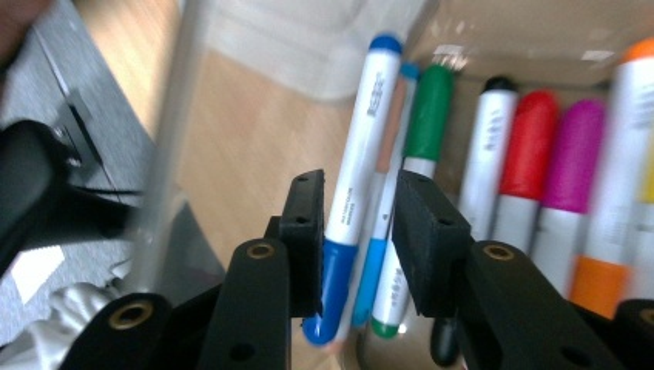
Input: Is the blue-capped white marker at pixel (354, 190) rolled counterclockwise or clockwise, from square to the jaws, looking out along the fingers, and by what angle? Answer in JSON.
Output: {"direction": "clockwise", "degrees": 12}
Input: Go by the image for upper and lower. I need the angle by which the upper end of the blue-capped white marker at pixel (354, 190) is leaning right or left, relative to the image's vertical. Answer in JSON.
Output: {"direction": "right", "degrees": 12}
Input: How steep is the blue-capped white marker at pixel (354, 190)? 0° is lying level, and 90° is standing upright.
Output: 1 degree
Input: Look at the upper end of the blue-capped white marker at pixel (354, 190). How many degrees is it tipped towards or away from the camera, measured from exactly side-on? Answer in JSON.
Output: {"direction": "towards", "degrees": 4}
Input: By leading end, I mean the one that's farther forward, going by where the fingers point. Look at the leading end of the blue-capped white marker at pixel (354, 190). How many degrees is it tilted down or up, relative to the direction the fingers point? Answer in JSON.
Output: {"direction": "up", "degrees": 75}
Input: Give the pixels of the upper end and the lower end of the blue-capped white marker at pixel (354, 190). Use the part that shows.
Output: (386, 35) and (321, 346)
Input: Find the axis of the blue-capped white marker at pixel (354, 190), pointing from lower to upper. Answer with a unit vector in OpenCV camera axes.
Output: x=0.20, y=-0.98, z=-0.05
